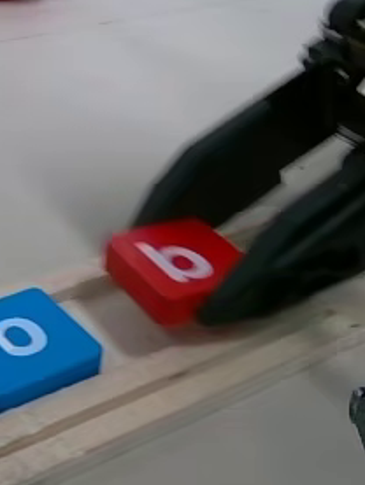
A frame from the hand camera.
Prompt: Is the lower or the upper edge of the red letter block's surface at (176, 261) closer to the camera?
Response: the lower edge

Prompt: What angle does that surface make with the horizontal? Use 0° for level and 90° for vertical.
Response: 1 deg

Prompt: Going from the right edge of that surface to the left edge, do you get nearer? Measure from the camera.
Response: yes

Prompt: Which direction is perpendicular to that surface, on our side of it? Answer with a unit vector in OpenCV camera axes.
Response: [0.17, -0.84, -0.52]

